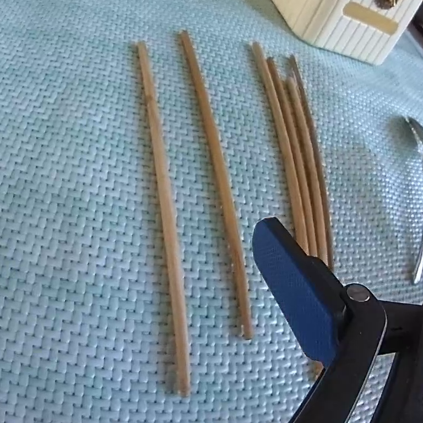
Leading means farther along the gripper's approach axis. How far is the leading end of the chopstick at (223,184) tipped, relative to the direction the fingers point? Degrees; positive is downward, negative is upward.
-35
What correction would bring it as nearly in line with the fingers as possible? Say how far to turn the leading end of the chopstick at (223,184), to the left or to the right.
Turn it to the right by 1 degree
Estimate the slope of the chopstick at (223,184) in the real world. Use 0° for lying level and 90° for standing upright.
0 degrees
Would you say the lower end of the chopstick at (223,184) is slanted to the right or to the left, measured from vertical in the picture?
To the right
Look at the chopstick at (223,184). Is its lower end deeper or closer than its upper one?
Closer
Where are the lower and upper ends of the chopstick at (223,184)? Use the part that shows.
(248,339) and (183,31)
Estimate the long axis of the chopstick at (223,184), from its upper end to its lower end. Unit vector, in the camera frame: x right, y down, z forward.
[0.17, 0.91, -0.39]
